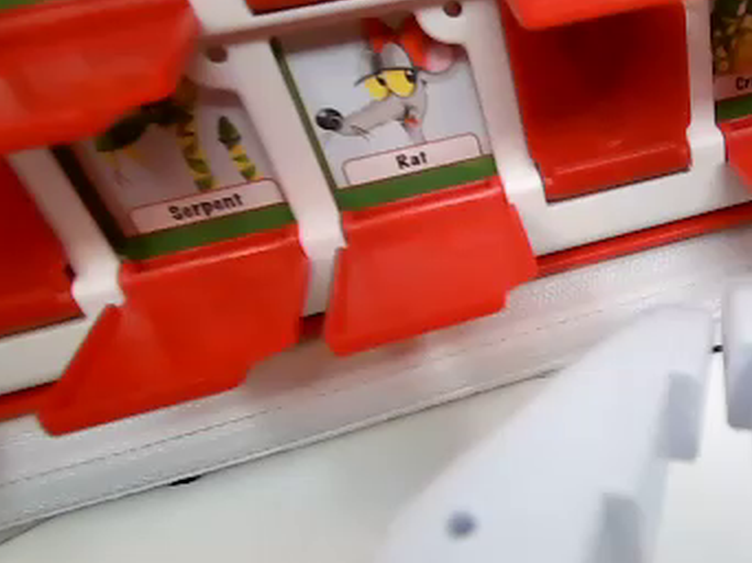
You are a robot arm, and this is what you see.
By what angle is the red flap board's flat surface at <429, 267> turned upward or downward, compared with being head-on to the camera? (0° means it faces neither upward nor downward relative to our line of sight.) 57° up
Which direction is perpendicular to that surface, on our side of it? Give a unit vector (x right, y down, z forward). (-0.27, -0.80, -0.53)
